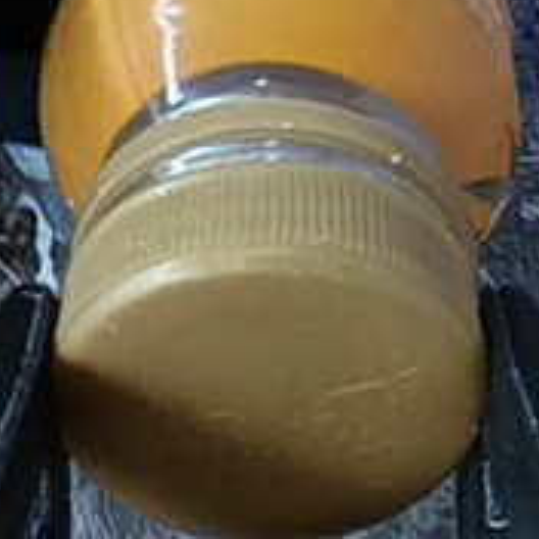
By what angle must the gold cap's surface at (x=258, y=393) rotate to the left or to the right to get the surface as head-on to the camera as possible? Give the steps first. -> Normal (right, down, forward): (-0.03, 0.55, -0.84)
Result: Turn it to the right by 3 degrees.
